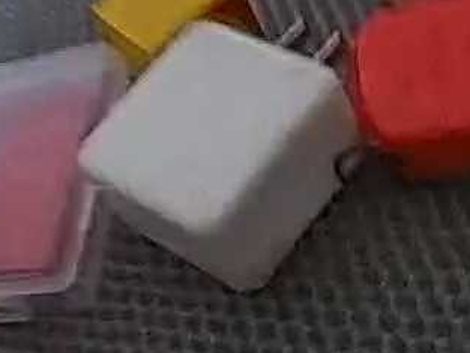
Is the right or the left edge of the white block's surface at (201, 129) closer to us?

right

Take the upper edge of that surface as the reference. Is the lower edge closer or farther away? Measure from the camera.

closer

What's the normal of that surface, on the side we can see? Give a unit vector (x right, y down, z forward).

[-0.33, -0.51, -0.80]

